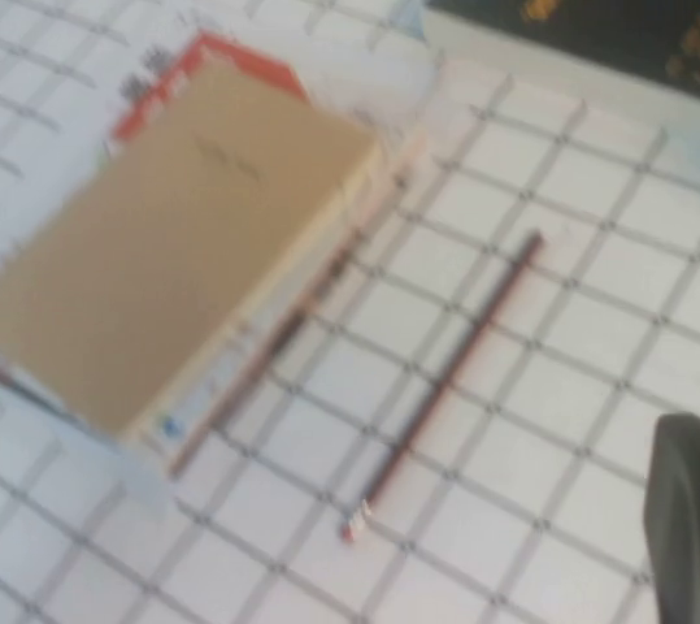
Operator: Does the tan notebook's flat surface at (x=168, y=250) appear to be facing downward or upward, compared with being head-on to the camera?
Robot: upward
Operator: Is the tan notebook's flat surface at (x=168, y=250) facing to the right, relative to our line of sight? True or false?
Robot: false
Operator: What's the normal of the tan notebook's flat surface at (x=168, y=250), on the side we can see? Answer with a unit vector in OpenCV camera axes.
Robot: (-0.25, -0.45, -0.86)
